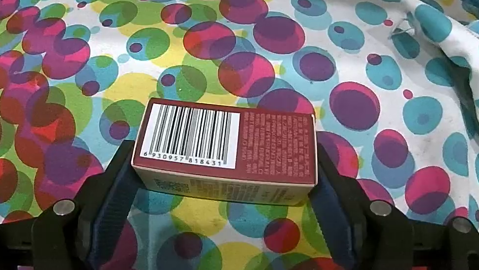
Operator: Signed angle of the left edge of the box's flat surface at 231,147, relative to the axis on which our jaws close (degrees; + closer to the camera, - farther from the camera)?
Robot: 0
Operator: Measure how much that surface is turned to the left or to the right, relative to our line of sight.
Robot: right by 2°
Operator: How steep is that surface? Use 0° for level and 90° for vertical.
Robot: 3°
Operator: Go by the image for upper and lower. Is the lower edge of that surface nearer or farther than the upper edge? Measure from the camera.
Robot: nearer
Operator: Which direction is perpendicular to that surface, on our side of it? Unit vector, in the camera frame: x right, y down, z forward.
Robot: [0.05, -0.39, -0.92]
